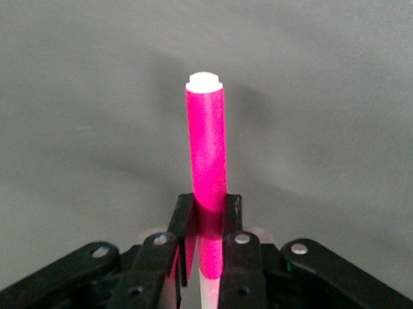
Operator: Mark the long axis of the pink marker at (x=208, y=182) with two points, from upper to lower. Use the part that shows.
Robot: (x=203, y=72) and (x=213, y=308)
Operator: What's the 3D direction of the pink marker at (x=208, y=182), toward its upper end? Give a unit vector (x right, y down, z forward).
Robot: [-0.04, -0.92, -0.39]
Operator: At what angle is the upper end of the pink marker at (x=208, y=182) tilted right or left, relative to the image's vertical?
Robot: 2° left.
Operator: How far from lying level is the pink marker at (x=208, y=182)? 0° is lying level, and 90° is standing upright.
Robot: 4°.
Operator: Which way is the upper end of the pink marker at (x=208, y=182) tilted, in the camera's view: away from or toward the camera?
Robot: Toward the camera.
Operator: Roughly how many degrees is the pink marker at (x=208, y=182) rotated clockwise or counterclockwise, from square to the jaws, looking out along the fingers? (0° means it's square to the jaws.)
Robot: 0°.
